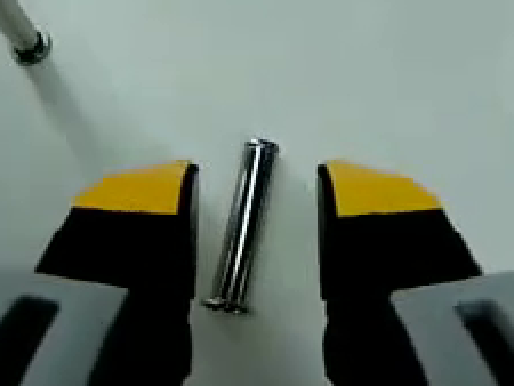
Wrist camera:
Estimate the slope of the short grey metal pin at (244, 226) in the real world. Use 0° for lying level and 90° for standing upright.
1°

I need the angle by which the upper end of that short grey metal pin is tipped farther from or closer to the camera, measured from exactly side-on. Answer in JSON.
{"direction": "farther", "degrees": 6}

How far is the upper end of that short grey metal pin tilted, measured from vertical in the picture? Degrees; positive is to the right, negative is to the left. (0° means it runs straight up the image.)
12

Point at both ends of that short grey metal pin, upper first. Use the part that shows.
(262, 138) and (225, 311)

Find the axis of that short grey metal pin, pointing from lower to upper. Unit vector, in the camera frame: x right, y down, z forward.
x=0.19, y=-0.97, z=0.17

